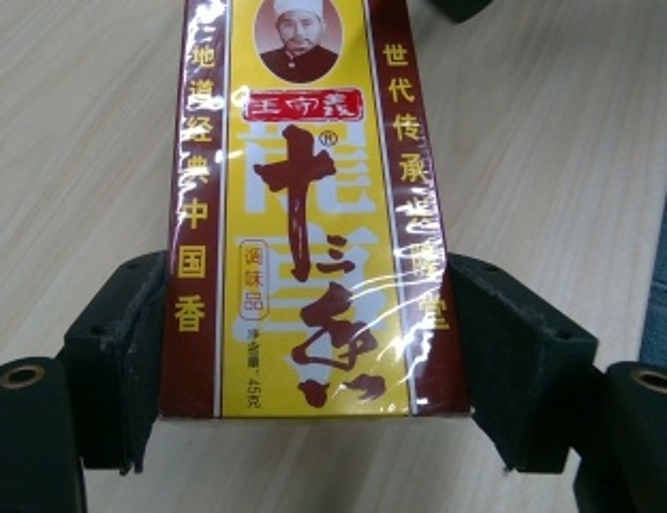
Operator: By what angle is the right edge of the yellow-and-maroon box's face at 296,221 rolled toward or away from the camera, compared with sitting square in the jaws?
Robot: 0 deg
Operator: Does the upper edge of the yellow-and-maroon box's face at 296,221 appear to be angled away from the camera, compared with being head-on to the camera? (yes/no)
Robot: yes
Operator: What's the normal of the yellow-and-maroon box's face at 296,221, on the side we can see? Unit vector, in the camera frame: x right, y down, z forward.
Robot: [0.13, -0.34, -0.93]
